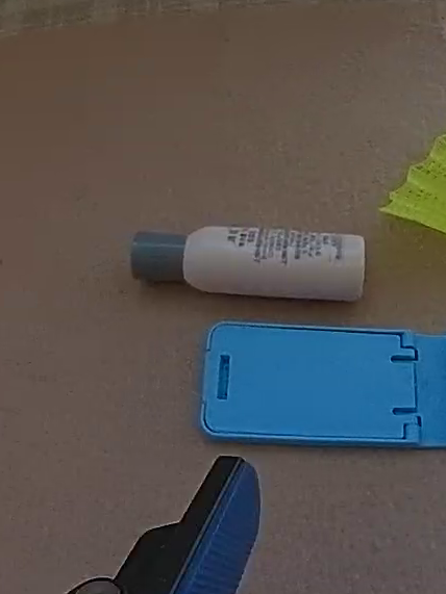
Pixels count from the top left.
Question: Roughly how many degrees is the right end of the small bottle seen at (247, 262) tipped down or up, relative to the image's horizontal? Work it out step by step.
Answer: Ends: right (364, 272); left (130, 253)
Result: 5 deg down

